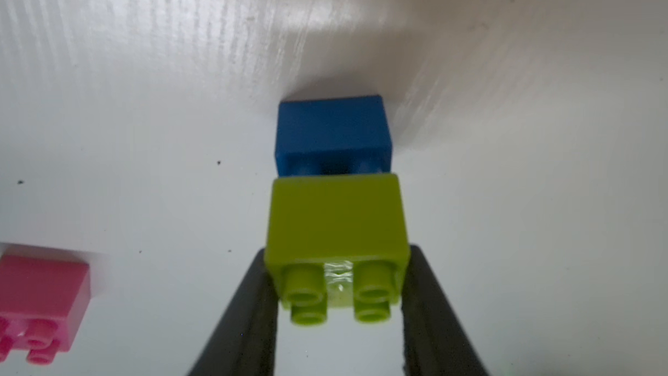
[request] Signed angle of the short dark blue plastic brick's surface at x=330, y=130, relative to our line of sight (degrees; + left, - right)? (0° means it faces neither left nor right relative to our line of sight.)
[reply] 1
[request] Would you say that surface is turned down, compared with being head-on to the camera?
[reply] No
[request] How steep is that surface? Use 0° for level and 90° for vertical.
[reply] 85 degrees
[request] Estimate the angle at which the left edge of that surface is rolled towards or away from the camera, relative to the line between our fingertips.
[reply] Away from the camera by 1 degree
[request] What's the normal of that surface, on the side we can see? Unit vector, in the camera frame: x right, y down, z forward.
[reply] (-0.01, -0.52, -0.85)
